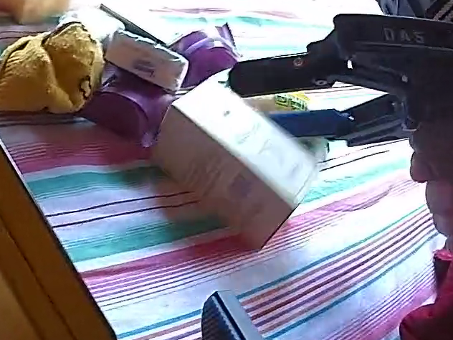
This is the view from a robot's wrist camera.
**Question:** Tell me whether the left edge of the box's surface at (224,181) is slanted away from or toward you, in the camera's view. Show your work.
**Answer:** Normal (right, down, forward): [-0.46, 0.46, -0.76]
Result: away from me

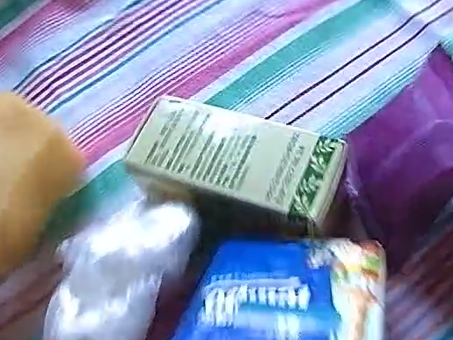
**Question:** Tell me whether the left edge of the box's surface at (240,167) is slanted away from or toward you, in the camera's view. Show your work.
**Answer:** Normal (right, down, forward): [-0.20, -0.49, -0.85]
Result: away from me

